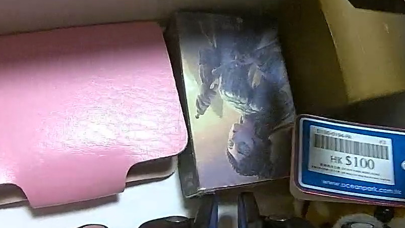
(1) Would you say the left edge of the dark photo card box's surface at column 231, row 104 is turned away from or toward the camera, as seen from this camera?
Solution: toward
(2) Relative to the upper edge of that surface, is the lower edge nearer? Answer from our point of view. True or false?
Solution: true
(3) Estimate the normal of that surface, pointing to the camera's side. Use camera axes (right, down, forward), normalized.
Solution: (0.31, -0.30, -0.90)
